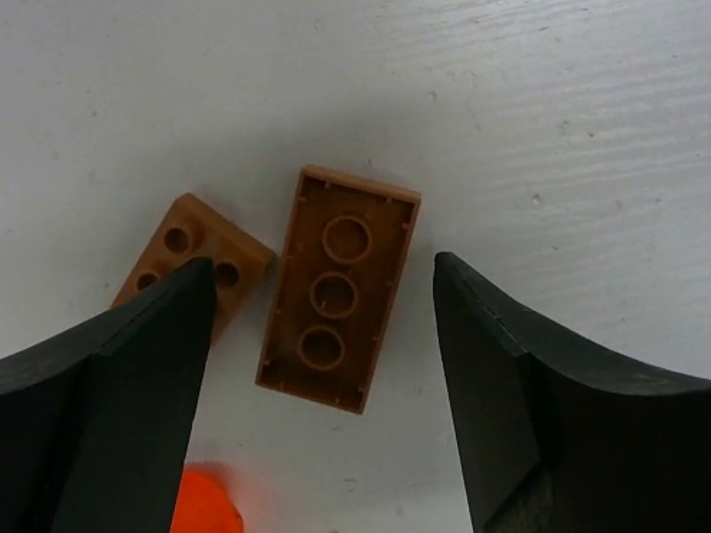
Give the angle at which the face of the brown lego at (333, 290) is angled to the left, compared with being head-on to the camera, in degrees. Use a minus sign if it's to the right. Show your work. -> Normal (right, down, forward): (-0.16, 0.32, -0.93)
Result: 12
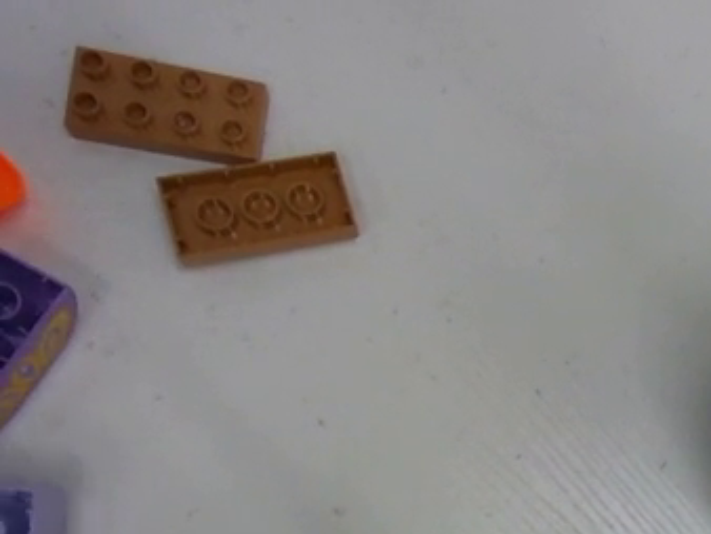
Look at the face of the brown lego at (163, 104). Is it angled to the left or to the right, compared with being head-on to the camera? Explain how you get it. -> Normal (right, down, forward): (-0.09, -0.37, -0.92)
Result: to the left
